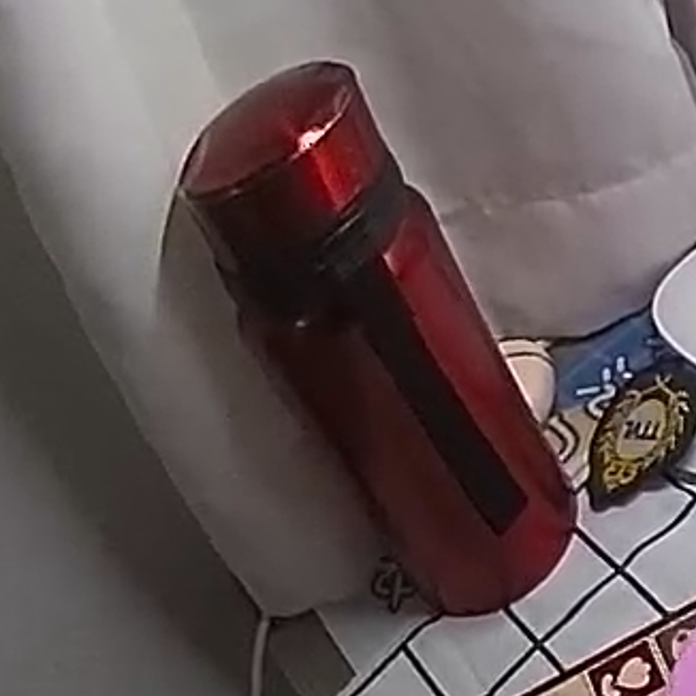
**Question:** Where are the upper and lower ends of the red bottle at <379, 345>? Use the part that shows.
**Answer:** <253, 85> and <530, 593>

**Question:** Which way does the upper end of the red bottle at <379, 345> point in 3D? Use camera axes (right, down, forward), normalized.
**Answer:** [-0.48, -0.76, -0.43]

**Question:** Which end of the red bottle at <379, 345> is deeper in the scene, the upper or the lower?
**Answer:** lower

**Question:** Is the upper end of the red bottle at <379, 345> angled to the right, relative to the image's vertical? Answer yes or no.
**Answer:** no

